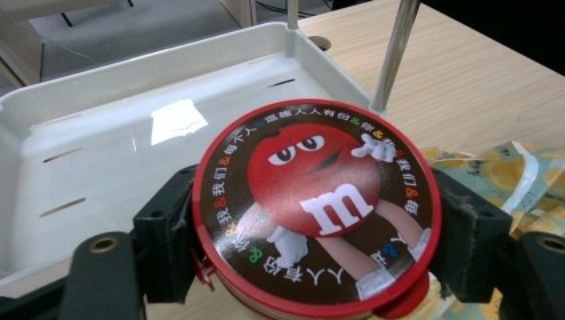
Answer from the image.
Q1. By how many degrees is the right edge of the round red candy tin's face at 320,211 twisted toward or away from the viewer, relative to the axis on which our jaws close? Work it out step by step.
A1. Normal (right, down, forward): [0.00, -0.59, -0.81]
Line between the fingertips: [1.00, 0.00, 0.00]
Result: 0 deg

